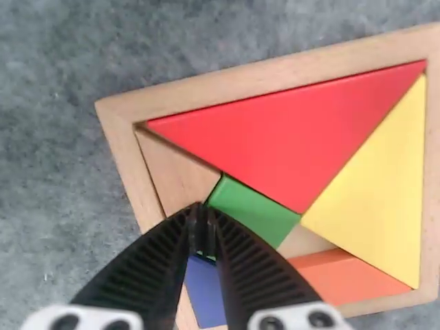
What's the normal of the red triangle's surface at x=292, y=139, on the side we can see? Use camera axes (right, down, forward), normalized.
(0.04, 0.37, -0.93)

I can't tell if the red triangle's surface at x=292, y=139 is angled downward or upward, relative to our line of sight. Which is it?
Down

